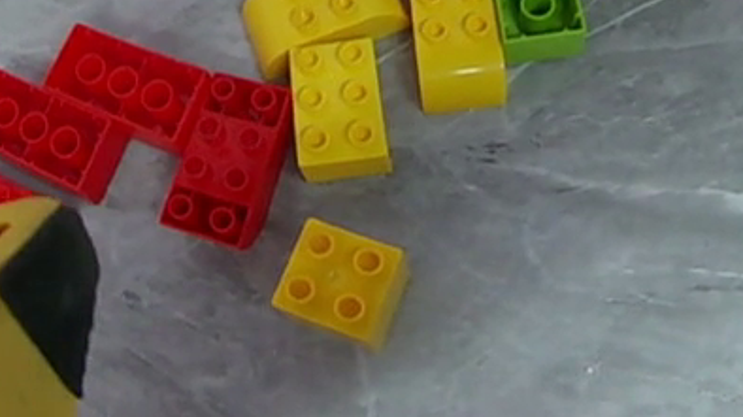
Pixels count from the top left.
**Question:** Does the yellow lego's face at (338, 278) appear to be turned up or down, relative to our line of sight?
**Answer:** up

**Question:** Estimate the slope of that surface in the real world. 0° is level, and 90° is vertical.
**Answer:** 2 degrees

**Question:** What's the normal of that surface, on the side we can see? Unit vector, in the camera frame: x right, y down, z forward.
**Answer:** x=-0.10, y=-0.30, z=-0.95

